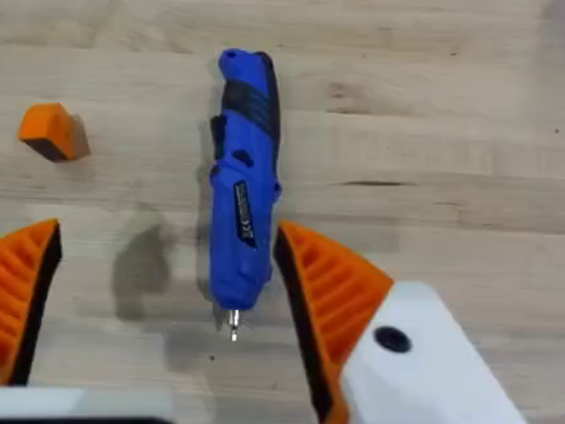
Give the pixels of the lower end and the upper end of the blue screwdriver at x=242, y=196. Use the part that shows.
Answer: x=232, y=340 and x=251, y=49
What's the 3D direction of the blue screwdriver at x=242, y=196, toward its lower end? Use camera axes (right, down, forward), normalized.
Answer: (-0.05, 0.99, -0.13)
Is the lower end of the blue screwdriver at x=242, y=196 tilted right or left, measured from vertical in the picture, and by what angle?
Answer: 4 degrees left
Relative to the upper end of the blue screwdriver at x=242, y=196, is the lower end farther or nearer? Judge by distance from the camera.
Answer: nearer
